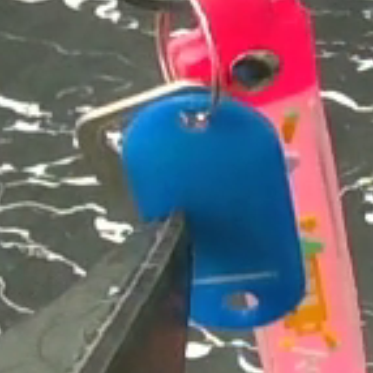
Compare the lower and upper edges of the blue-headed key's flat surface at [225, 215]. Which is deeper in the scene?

the lower edge

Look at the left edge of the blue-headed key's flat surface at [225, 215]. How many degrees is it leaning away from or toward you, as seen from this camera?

away from me by 12°

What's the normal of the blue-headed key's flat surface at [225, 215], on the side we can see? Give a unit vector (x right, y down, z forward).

[-0.21, 0.50, -0.84]

